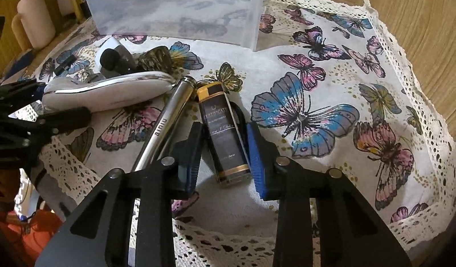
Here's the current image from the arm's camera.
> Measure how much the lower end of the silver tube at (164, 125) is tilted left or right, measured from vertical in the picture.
28 deg left
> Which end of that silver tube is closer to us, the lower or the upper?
the lower end
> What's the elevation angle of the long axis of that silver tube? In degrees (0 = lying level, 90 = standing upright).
0 deg
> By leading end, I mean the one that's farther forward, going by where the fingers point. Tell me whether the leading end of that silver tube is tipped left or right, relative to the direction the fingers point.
right
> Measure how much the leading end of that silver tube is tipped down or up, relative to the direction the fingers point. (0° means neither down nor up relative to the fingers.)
34 deg up
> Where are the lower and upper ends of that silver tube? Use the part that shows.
(139, 175) and (191, 76)
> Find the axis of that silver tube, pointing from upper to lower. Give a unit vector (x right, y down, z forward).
[-0.28, 0.86, -0.42]
